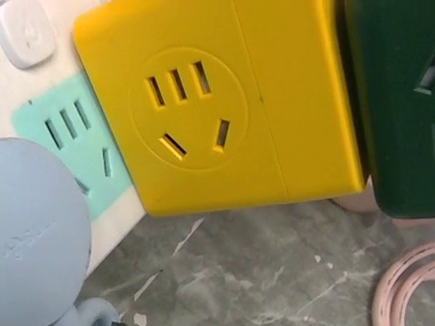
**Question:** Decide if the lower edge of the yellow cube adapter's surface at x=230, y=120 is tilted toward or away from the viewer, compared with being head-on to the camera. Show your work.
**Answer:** Normal (right, down, forward): [-0.35, 0.43, -0.83]
Result: Away from the viewer.

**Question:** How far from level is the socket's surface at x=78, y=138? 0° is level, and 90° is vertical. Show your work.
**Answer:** Normal (right, down, forward): [0.85, -0.12, -0.51]
Up: [0.62, -0.26, -0.74]
Result: 21°.

